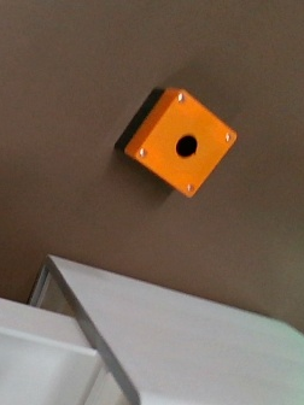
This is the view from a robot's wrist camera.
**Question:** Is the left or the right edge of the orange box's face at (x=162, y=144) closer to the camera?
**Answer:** the left edge

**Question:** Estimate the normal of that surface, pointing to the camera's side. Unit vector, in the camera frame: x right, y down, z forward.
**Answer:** x=0.37, y=0.27, z=-0.89

